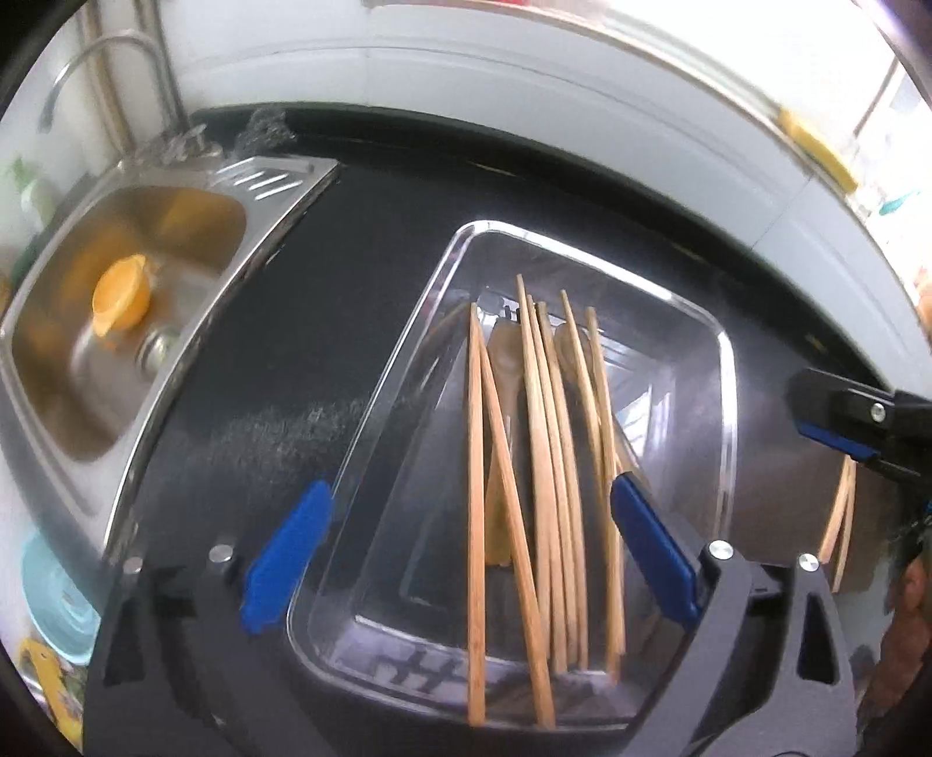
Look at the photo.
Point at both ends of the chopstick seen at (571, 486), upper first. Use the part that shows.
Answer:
(541, 302) and (583, 669)
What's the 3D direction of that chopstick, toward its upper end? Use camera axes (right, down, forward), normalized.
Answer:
[-0.08, -0.93, 0.36]
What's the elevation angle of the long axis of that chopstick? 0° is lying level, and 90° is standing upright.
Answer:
2°
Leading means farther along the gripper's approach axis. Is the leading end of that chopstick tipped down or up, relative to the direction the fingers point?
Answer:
Up
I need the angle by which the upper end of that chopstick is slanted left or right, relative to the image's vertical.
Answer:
Left by 7°
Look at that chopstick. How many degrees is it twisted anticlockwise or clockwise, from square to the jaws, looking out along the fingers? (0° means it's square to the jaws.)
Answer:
Anticlockwise by 5°
